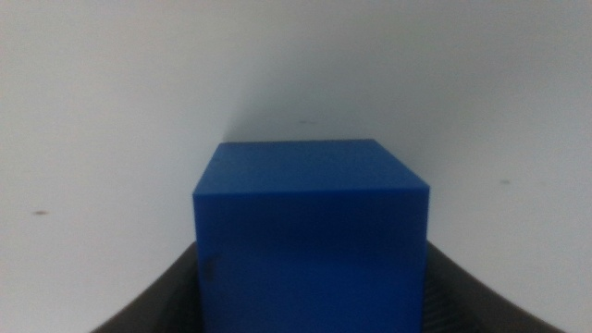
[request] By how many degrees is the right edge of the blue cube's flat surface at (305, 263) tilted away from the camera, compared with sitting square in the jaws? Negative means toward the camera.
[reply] 3
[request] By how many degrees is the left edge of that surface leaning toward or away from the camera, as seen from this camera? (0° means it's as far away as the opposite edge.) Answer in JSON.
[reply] {"direction": "toward", "degrees": 5}
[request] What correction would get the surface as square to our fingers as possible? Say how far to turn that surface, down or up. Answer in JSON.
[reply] {"turn": "down", "degrees": 11}
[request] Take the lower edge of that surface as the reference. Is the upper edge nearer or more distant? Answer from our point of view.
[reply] nearer
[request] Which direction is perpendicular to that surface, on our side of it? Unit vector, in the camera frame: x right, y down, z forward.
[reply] x=0.06, y=0.19, z=-0.98
